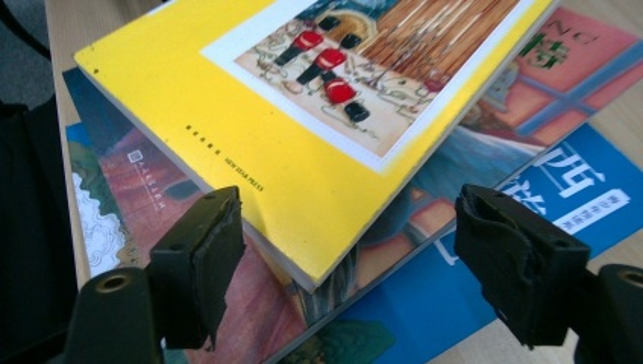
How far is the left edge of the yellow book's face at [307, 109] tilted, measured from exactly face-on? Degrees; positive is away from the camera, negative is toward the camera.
4
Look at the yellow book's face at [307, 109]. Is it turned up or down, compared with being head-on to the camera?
up
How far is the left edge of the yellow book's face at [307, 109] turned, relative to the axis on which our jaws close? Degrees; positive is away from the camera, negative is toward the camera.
2
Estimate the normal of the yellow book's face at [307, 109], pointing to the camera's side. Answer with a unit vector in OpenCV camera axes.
(-0.02, -0.45, -0.89)
